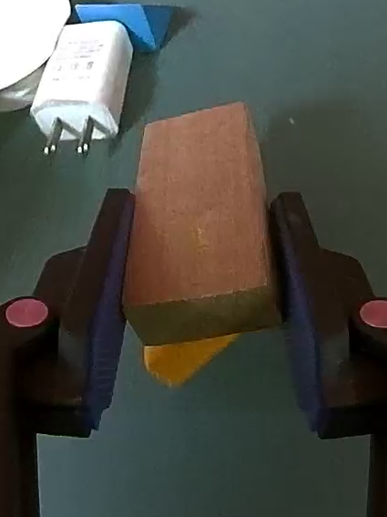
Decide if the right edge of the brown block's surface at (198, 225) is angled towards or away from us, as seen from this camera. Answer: Towards
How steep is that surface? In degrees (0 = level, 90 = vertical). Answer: 10 degrees
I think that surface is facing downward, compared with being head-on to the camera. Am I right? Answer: No
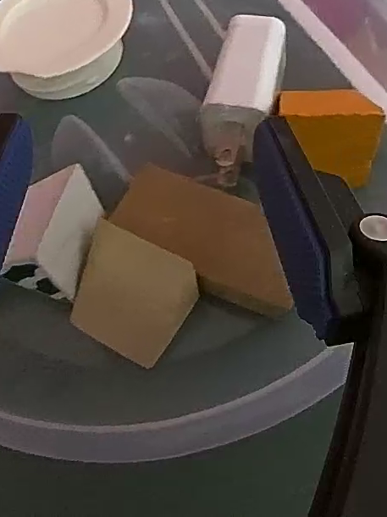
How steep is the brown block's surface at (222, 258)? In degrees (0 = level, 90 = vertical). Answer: 5 degrees
